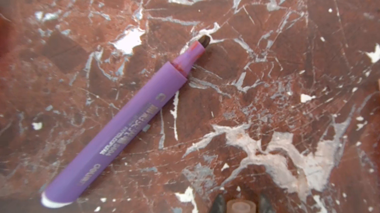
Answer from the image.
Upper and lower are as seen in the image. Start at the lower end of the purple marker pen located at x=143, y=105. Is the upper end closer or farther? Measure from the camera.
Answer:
Closer
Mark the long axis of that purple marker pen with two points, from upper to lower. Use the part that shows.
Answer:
x=208, y=36 and x=49, y=208
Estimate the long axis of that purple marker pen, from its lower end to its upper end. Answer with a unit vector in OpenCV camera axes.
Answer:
(0.67, -0.73, -0.13)
